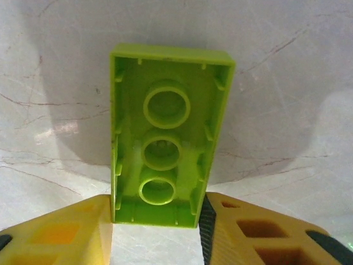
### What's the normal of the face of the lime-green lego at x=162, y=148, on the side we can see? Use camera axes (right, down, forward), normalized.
x=0.03, y=0.52, z=-0.86

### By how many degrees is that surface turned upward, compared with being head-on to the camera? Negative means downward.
-35

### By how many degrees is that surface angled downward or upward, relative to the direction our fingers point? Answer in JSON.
{"direction": "none", "degrees": 0}

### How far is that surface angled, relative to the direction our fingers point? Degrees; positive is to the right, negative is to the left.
-3

